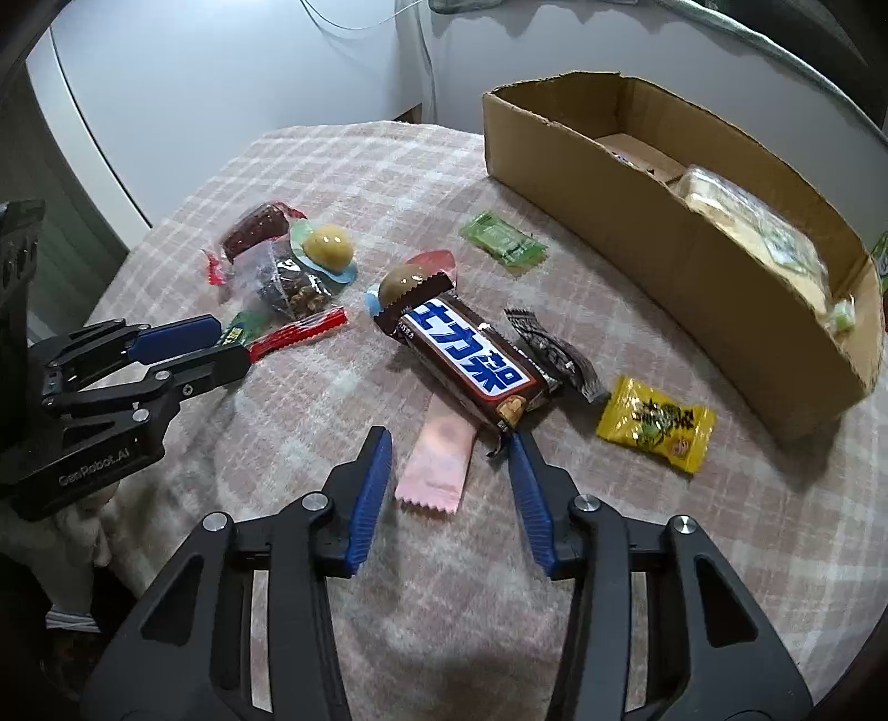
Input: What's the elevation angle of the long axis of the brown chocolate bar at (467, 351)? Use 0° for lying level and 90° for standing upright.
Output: 1 degree
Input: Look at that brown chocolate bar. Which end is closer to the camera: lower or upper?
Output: the lower end
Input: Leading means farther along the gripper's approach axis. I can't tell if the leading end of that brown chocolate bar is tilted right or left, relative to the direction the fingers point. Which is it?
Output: left
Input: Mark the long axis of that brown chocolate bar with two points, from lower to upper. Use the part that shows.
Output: (531, 416) and (402, 286)
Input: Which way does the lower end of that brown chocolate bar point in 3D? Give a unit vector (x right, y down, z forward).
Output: (0.60, 0.65, -0.46)
